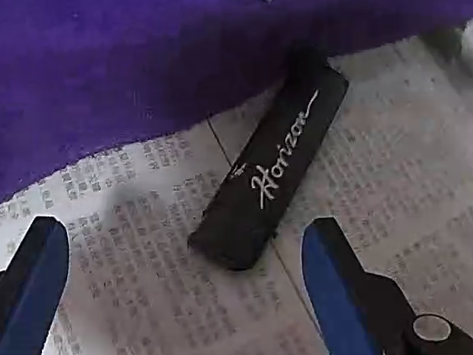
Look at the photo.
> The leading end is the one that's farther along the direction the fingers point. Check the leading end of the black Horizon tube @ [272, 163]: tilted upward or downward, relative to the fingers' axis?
Upward.
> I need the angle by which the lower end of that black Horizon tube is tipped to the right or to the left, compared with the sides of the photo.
To the left by 29°.
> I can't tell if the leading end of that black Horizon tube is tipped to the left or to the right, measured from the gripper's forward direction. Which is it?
To the right.
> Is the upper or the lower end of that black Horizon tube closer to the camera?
The lower end.
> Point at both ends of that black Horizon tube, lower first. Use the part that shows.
[214, 265] and [327, 60]
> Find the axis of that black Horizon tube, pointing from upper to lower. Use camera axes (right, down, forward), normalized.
x=-0.46, y=0.79, z=-0.40
